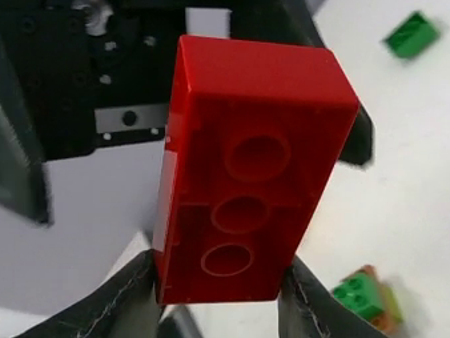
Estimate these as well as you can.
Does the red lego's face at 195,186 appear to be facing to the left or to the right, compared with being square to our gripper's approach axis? Right.
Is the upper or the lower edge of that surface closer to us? Upper.
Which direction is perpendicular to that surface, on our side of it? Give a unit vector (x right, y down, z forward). [0.13, 0.66, -0.74]
